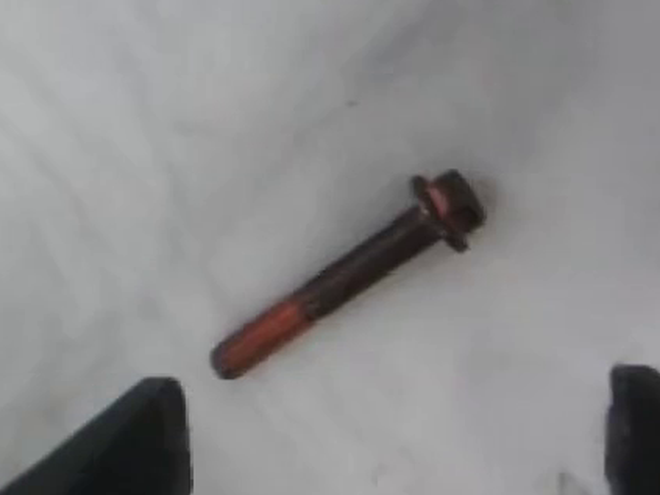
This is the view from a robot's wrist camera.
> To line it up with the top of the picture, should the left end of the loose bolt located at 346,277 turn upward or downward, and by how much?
turn it up by 35 degrees
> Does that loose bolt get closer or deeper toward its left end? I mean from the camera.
deeper
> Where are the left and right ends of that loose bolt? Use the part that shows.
213,370 and 474,189
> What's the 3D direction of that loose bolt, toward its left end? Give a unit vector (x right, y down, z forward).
(-0.79, 0.55, 0.27)
